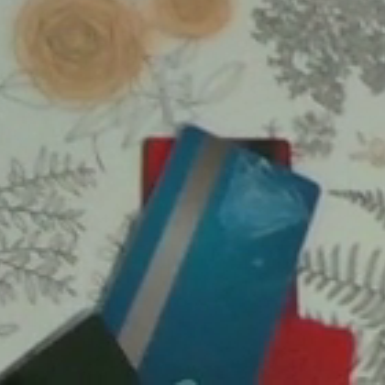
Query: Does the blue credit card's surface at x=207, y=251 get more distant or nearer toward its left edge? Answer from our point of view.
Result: nearer
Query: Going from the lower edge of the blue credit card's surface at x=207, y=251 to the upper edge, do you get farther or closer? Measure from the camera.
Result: farther
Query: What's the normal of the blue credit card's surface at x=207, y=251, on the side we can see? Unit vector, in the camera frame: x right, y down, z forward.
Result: [0.52, -0.22, -0.83]
